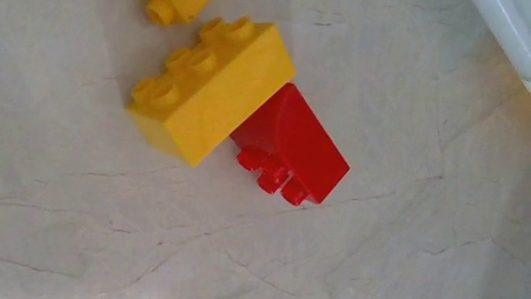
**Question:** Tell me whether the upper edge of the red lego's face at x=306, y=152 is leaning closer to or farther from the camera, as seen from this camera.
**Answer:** closer

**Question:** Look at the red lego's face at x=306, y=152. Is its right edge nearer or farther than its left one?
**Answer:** farther

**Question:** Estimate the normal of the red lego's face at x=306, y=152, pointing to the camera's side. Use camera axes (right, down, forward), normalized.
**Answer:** [0.57, 0.24, -0.78]

